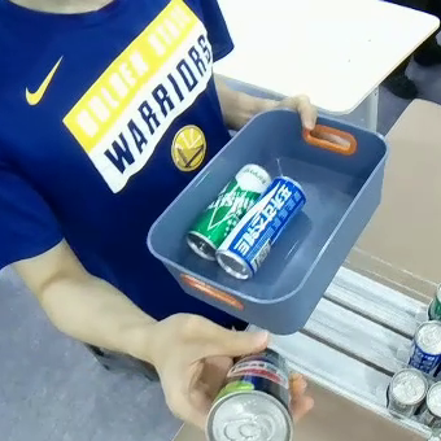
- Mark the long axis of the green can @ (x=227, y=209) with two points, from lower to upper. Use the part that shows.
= (x=193, y=251) and (x=262, y=168)
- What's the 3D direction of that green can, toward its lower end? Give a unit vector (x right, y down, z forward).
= [-0.59, 0.71, -0.38]
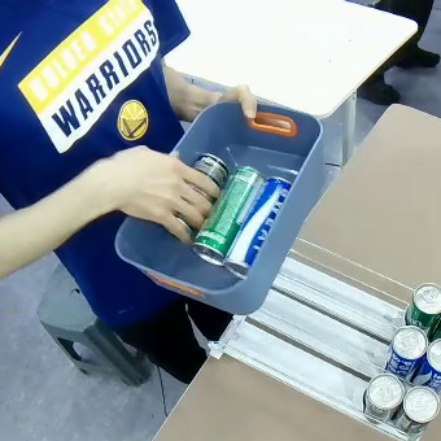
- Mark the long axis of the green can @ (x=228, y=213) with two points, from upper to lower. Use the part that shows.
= (x=253, y=168) and (x=204, y=259)
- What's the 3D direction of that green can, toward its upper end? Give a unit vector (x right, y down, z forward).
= [0.43, -0.79, 0.43]
